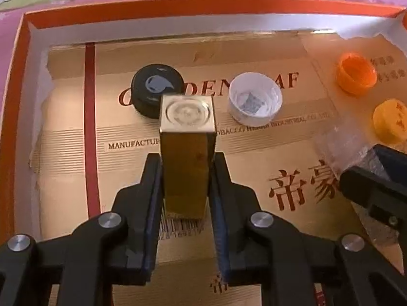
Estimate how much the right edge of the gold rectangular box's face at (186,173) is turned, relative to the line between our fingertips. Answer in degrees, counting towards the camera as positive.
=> 2
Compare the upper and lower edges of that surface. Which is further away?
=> Lower
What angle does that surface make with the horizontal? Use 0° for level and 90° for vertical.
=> 72°
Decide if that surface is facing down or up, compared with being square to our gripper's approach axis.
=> Down
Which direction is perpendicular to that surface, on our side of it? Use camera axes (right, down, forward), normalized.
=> x=0.02, y=0.77, z=-0.64
